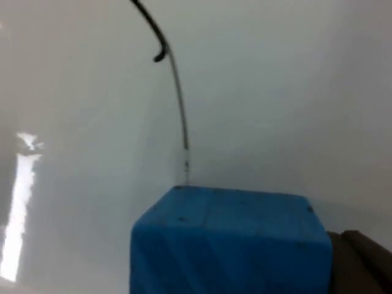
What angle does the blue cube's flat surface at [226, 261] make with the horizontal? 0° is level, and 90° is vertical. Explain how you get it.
Normal (right, down, forward): (-0.15, -0.04, -0.99)
Up: (-0.17, 0.10, -0.98)
Result: 8 deg

